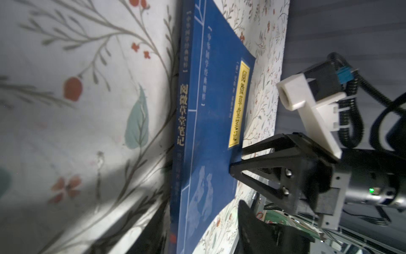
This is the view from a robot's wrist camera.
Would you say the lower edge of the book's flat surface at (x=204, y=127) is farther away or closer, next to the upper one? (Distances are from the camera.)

farther away

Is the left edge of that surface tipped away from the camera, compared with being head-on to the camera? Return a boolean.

false

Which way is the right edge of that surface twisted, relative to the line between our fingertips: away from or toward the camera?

away

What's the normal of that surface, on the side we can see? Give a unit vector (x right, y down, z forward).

x=0.84, y=0.17, z=-0.51

